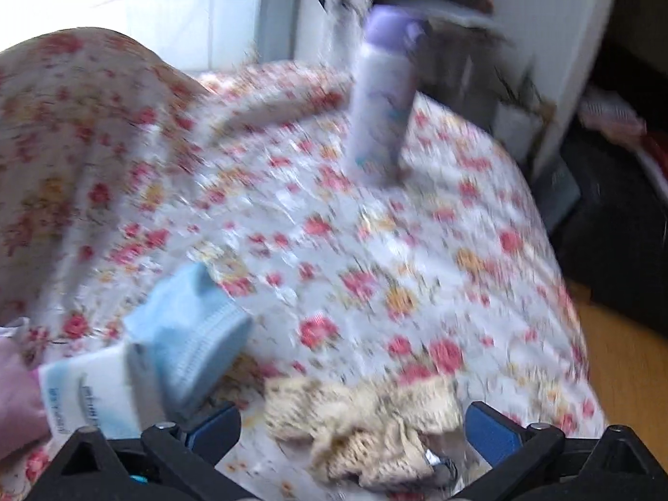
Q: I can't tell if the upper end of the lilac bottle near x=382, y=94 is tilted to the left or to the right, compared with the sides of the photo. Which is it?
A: Right.
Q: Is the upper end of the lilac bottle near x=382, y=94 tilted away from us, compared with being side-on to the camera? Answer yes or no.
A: No.
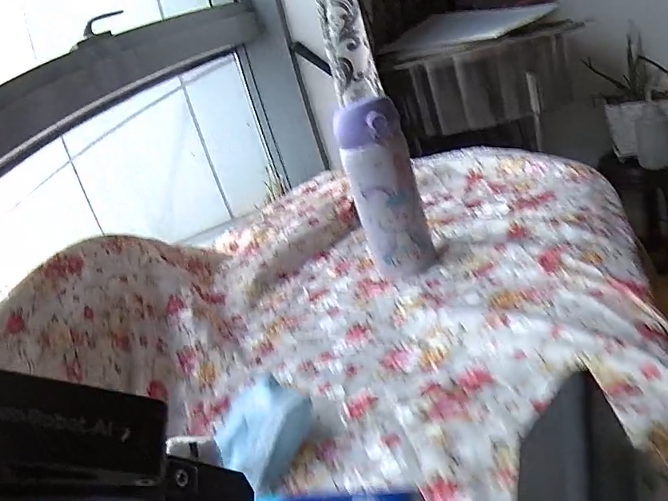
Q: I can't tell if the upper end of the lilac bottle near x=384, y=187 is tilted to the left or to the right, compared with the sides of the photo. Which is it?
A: Left.
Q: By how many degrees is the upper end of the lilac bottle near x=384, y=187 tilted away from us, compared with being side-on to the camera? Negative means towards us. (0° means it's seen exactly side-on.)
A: -15
